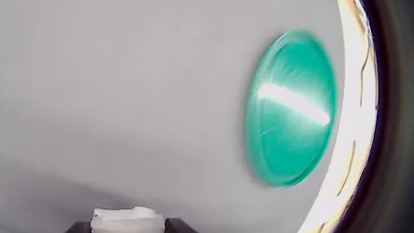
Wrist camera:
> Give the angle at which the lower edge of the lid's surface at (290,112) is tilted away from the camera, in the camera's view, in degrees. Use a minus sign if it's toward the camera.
7
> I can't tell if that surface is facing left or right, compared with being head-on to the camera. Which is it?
Right.
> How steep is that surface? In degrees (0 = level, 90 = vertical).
1°.
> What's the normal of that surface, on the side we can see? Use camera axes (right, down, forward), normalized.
(0.31, 0.11, -0.94)
